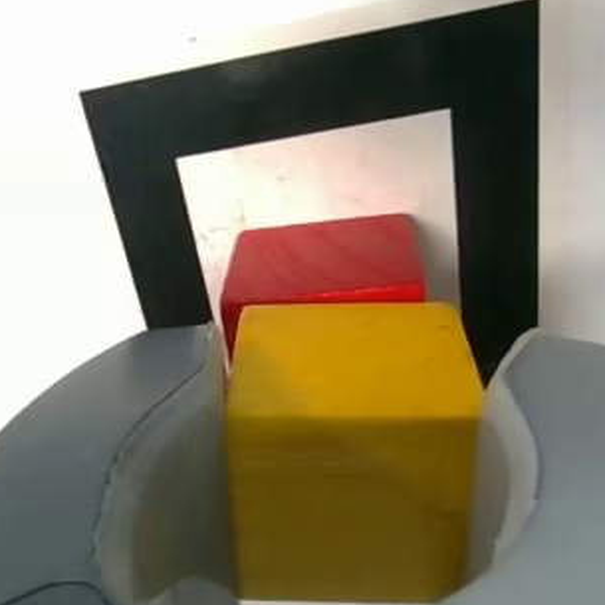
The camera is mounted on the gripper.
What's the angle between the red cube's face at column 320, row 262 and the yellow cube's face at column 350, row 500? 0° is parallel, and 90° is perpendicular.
83°
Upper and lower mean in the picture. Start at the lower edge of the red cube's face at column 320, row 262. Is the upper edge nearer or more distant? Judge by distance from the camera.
more distant
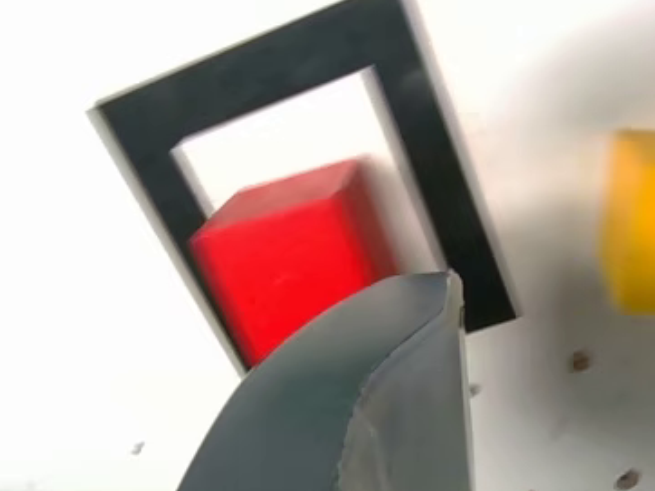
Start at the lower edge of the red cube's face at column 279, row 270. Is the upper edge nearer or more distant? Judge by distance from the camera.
nearer
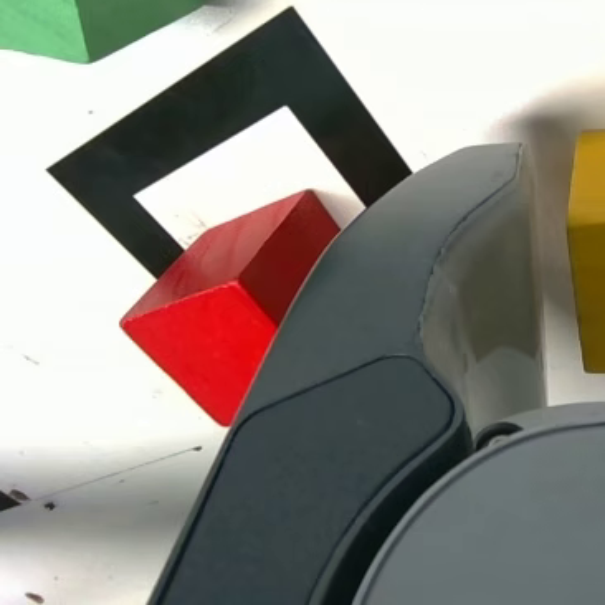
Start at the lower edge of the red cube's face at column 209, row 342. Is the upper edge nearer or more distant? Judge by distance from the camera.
nearer
